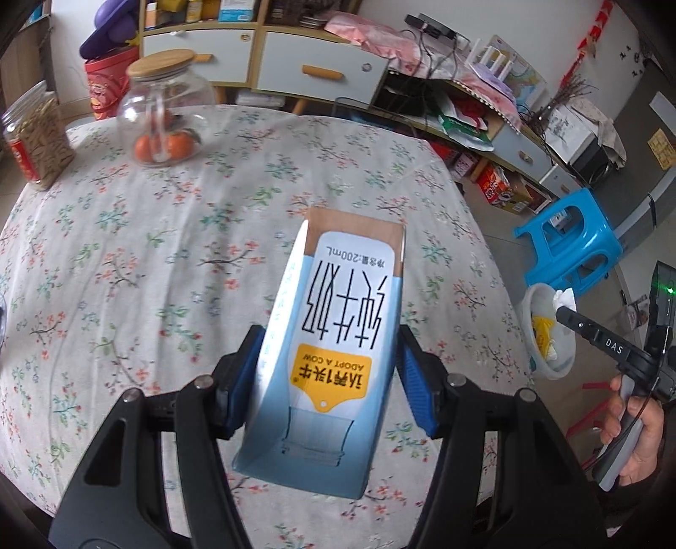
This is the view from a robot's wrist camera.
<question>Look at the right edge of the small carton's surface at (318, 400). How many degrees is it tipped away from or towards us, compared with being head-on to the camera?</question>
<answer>away by 3°</answer>
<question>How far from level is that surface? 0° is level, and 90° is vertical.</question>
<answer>11°</answer>
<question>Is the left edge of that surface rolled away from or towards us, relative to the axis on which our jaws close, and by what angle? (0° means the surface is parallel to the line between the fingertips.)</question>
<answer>towards by 5°</answer>
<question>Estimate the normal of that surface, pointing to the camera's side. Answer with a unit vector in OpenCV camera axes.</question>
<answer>(0.13, -0.44, -0.89)</answer>
